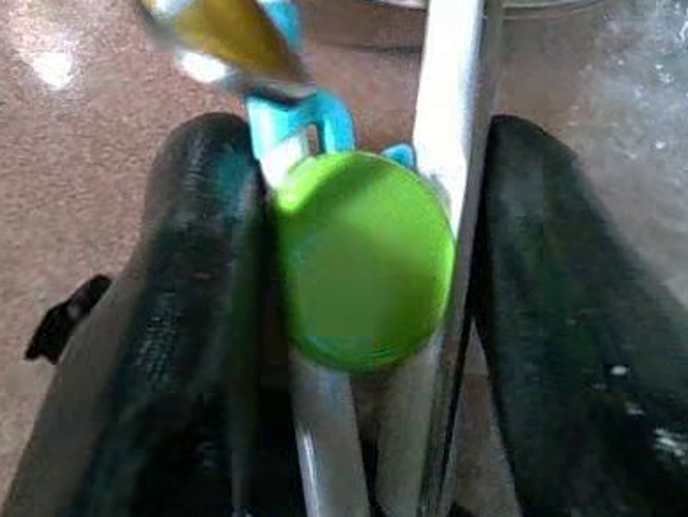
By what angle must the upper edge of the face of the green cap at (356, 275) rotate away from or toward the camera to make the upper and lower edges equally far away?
turn it away from the camera by 3°
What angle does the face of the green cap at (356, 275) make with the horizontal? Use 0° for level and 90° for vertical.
34°
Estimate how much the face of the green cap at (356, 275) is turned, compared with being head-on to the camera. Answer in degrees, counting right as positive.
5
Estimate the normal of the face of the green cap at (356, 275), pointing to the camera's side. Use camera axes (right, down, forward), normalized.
[0.07, 0.02, -1.00]
